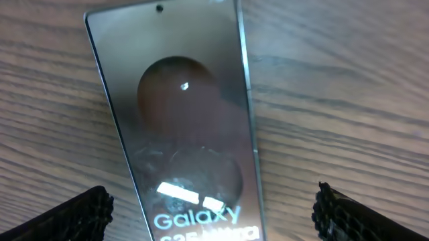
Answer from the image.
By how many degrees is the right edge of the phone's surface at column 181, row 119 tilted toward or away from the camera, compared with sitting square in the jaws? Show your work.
Normal (right, down, forward): (0.01, 0.30, -0.95)
Line between the fingertips: (1.00, 0.01, 0.00)
Result: away by 1 degree
